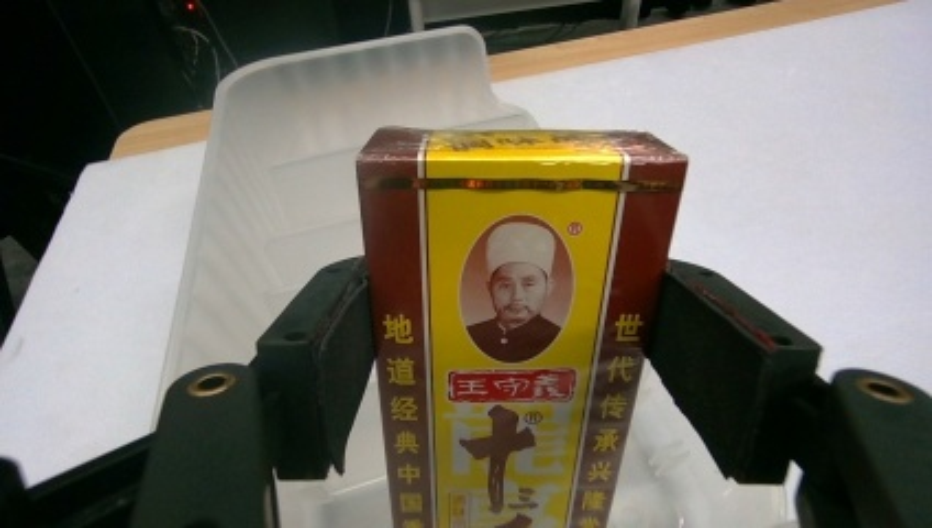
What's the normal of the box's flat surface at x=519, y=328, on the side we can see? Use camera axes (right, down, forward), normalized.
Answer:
x=0.01, y=0.41, z=-0.91
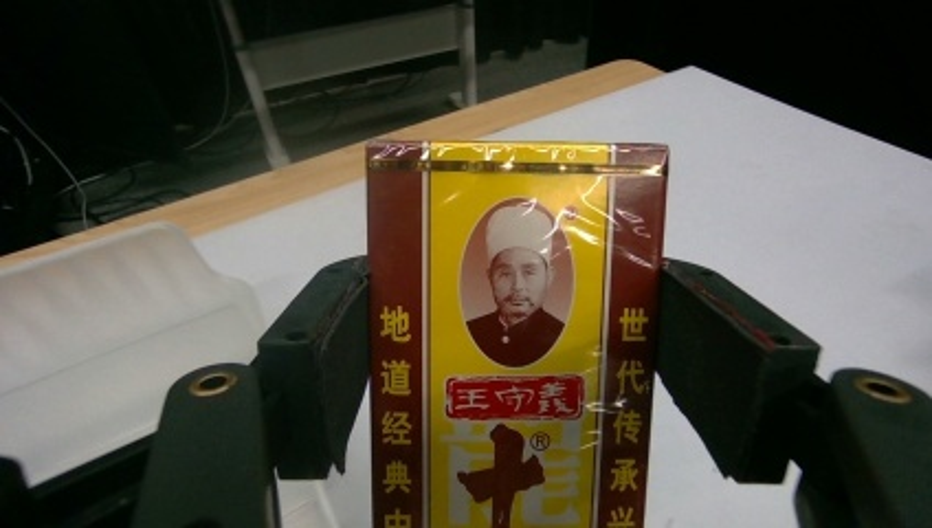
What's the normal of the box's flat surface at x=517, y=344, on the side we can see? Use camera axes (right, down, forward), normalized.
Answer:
x=0.03, y=0.19, z=-0.98
